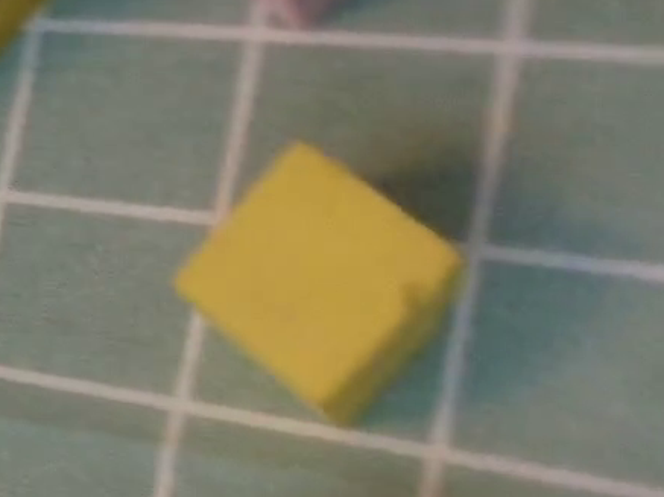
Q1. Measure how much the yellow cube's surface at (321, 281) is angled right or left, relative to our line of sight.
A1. 4° left

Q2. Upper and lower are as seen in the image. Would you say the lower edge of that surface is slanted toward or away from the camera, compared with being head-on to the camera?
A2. toward

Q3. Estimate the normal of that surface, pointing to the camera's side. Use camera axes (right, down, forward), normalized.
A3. (-0.06, -0.25, -0.97)

